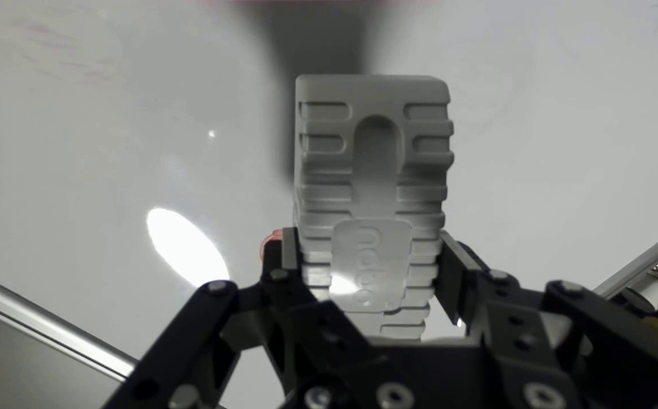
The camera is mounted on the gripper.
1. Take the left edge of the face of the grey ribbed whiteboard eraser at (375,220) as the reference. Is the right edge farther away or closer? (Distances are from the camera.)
farther away
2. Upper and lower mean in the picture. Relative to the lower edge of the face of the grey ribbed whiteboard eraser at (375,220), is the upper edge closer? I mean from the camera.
yes
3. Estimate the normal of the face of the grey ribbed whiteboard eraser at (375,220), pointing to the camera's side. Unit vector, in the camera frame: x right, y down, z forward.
[0.16, 0.26, -0.95]
